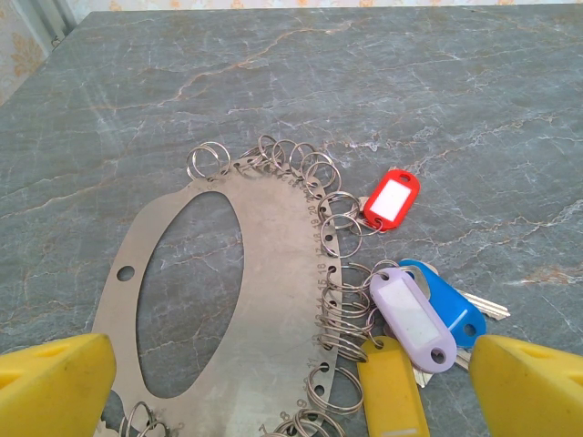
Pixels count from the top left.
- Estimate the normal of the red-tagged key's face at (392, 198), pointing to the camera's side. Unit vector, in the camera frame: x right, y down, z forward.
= (0.03, -0.61, -0.79)
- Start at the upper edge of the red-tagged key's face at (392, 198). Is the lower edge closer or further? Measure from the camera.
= closer
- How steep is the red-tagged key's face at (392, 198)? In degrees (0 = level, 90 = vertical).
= 5 degrees
